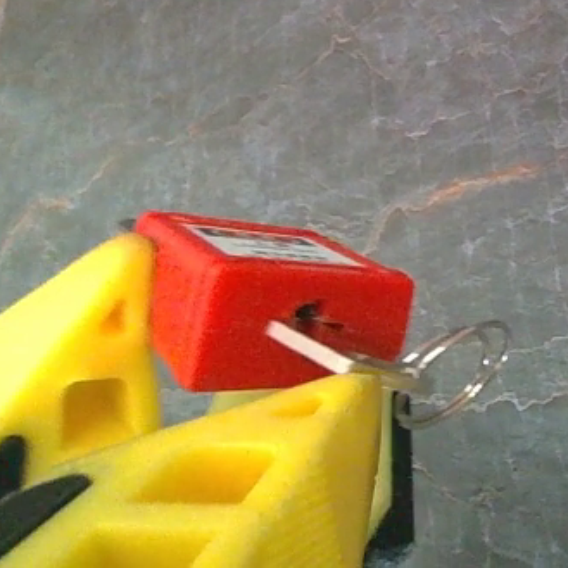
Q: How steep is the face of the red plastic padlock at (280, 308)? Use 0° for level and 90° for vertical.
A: 77°
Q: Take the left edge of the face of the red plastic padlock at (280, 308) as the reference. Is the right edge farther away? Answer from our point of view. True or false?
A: true
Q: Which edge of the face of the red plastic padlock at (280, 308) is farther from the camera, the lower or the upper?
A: the lower edge
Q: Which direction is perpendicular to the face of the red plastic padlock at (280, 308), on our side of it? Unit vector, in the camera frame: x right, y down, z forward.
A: [0.38, 0.33, -0.86]
